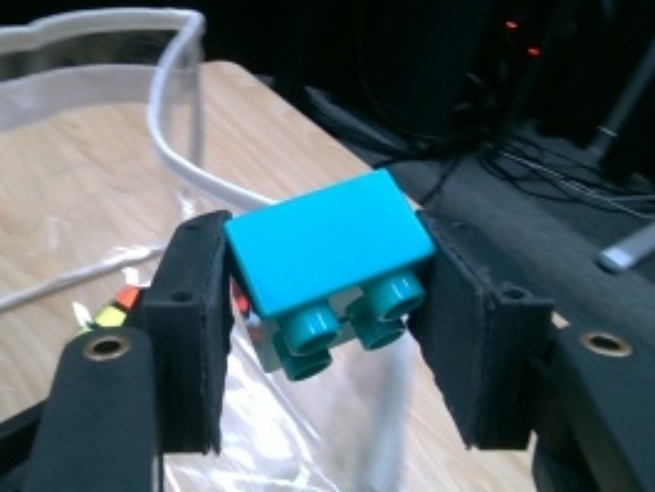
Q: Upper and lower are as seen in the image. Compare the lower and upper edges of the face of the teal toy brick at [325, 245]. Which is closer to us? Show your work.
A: Normal (right, down, forward): x=0.02, y=-0.38, z=-0.92
Result: the lower edge
